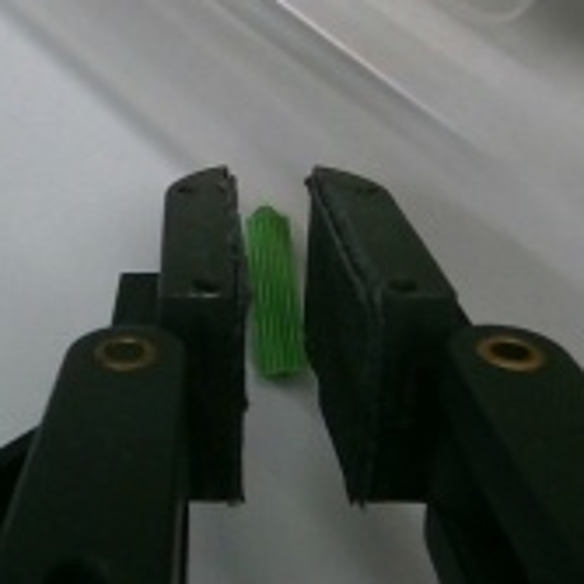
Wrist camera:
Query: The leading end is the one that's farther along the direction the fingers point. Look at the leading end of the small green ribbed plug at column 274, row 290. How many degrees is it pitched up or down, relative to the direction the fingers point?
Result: 48 degrees up.
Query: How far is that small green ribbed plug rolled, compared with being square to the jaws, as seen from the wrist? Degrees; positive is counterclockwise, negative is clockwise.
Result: 6
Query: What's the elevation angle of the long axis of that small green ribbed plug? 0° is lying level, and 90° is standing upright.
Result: 1 degree.
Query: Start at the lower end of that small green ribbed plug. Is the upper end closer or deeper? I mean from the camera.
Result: Deeper.
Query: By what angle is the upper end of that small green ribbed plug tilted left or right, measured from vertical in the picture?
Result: 7 degrees left.
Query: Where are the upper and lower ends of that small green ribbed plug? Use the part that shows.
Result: column 264, row 204 and column 285, row 379
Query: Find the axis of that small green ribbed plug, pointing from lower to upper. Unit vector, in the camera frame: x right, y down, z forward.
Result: x=-0.12, y=-0.96, z=0.27
